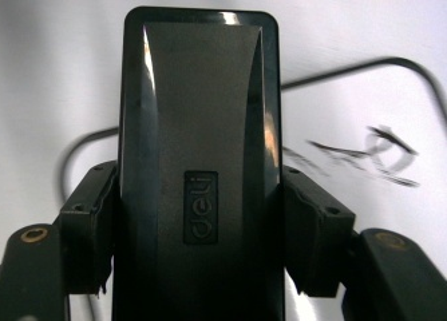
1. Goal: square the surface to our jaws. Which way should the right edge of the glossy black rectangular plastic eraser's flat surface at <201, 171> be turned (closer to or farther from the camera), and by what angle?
0°
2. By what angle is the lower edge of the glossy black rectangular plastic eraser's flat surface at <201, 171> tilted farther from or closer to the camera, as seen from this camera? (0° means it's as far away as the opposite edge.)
Closer by 3°
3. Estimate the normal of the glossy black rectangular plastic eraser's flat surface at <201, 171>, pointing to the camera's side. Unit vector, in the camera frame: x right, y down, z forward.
x=0.20, y=-0.10, z=-0.97
